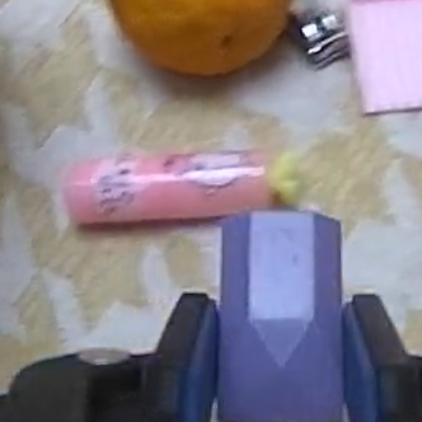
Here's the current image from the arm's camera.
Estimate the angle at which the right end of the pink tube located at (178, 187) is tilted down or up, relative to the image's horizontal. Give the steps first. Ends: right (294, 178); left (62, 195)
Result: 4 degrees up.
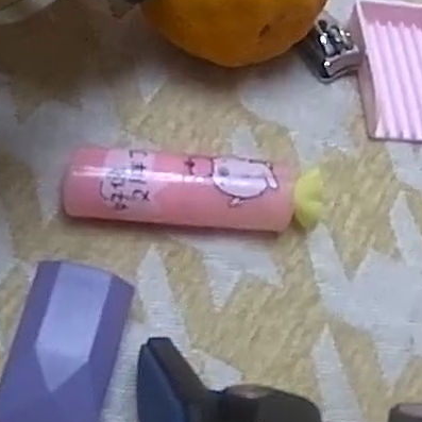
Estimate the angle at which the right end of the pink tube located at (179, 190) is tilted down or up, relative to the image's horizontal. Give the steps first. Ends: right (296, 198); left (62, 182)
Result: 4 degrees down.
